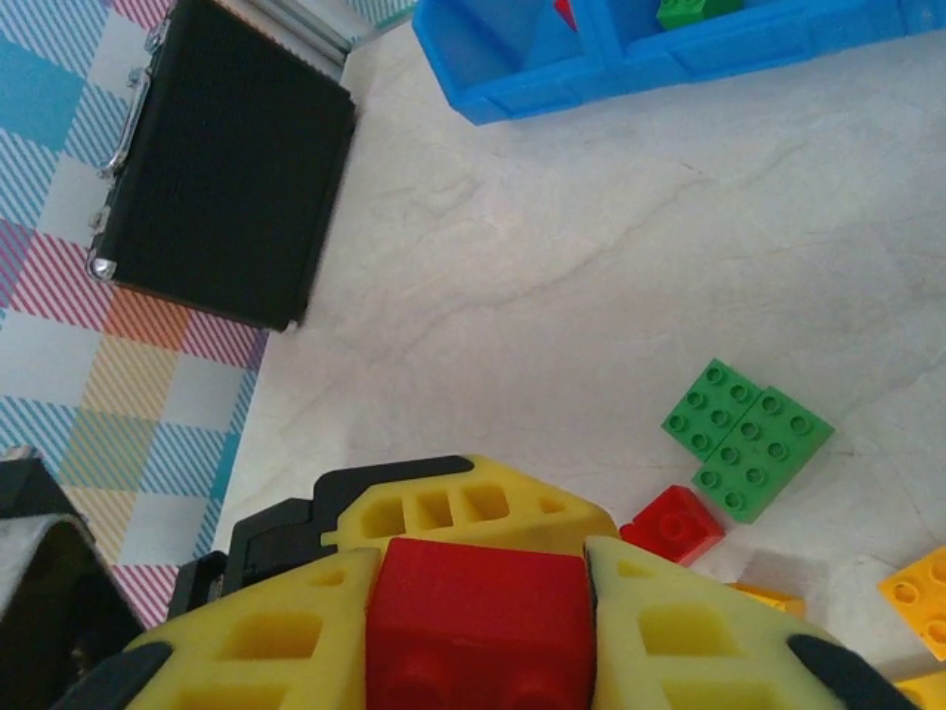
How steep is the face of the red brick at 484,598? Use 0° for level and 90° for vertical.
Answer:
60 degrees.
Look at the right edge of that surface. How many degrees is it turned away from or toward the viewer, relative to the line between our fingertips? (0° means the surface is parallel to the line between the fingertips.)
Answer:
3 degrees away.
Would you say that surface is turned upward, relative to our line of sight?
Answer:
Yes.
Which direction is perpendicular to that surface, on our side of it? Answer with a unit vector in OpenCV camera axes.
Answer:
[0.03, -0.90, -0.43]
